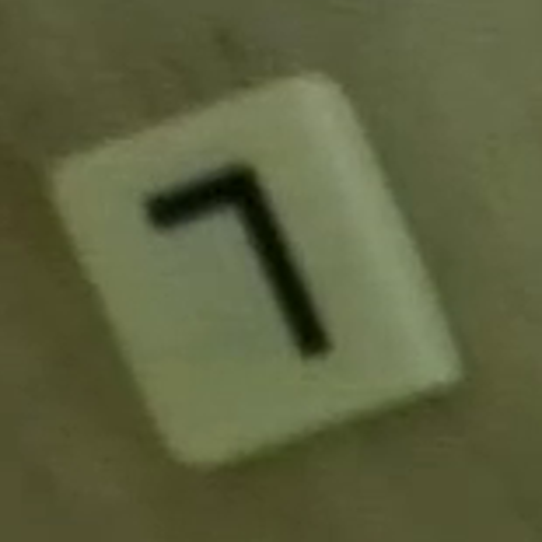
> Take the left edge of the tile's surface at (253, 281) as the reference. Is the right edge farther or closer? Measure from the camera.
closer
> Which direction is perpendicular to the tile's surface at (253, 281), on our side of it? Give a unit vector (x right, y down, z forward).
[-0.49, -0.01, -0.87]
